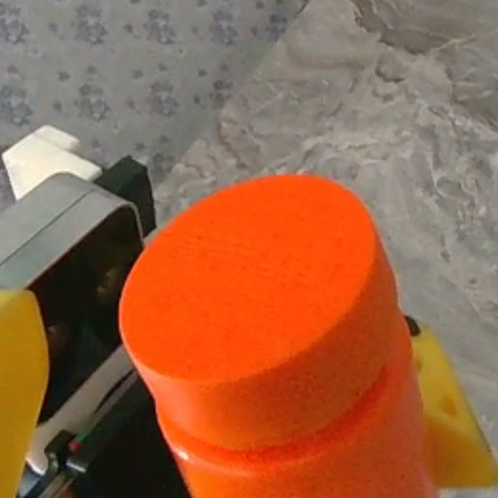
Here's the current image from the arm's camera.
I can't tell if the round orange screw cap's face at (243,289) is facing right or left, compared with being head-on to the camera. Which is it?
Left

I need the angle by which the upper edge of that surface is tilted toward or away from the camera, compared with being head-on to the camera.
Away from the camera by 44 degrees

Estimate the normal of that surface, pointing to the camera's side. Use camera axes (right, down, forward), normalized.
[-0.30, -0.69, -0.65]

